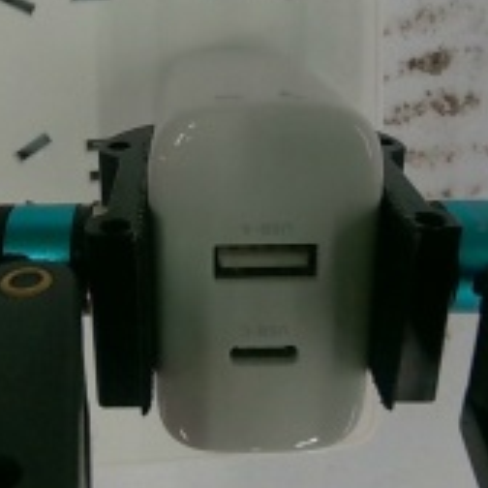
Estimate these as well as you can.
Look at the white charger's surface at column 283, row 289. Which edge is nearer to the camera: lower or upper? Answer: upper
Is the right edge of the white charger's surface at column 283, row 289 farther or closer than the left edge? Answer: farther
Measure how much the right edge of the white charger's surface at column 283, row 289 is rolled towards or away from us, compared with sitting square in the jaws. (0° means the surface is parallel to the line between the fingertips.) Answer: 1° away
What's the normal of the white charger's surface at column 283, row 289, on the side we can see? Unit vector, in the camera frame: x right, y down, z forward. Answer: x=0.12, y=0.39, z=-0.91
